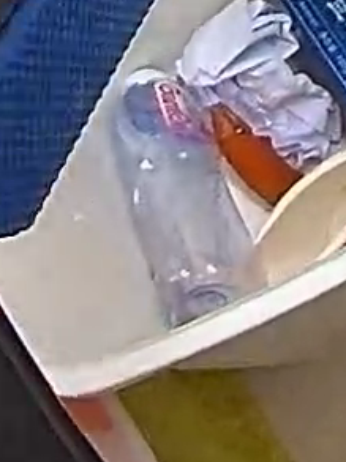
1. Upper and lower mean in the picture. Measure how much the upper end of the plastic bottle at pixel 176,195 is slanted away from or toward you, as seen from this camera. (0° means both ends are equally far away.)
45° away
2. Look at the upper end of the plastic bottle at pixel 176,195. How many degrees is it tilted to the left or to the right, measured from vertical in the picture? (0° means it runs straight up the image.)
17° left
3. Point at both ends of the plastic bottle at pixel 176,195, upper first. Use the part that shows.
141,68 and 217,319
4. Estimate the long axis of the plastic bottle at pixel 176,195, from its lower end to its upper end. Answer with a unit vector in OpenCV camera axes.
[-0.16, -0.72, 0.68]
